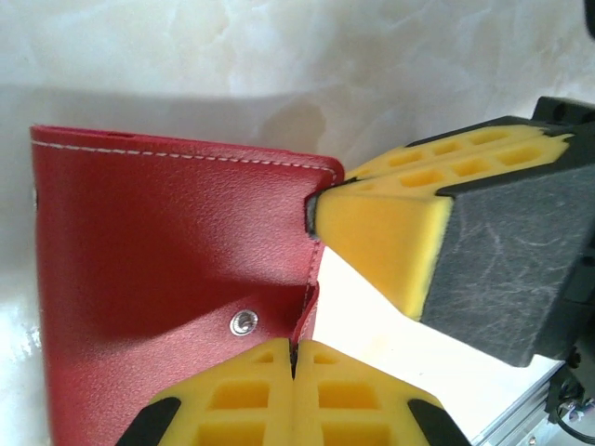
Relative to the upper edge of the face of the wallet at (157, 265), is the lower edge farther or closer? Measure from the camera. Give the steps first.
Normal (right, down, forward): (0.43, 0.34, -0.84)
Result: Farther.
